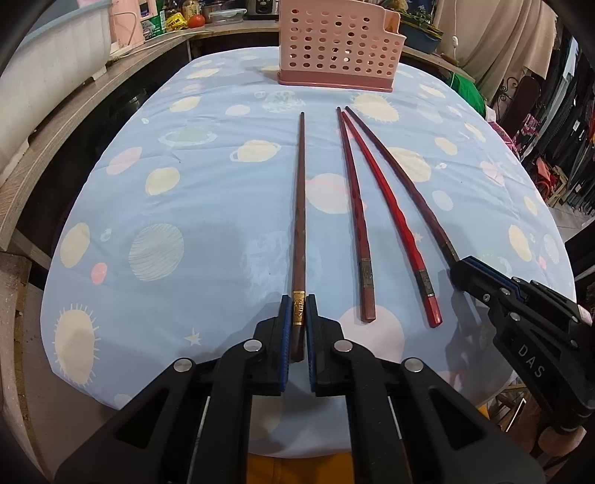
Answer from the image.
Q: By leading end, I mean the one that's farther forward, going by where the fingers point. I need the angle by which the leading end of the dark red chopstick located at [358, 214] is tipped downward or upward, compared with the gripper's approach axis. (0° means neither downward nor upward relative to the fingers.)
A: up by 45°
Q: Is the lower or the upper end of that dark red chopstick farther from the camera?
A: upper
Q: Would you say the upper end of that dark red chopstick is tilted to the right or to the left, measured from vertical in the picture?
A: left
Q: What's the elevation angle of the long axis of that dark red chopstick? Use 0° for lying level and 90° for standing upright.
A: 1°
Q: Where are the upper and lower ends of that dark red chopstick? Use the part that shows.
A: [337, 107] and [369, 322]
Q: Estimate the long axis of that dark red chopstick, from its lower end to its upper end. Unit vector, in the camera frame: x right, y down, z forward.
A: x=0.03, y=-0.87, z=0.49
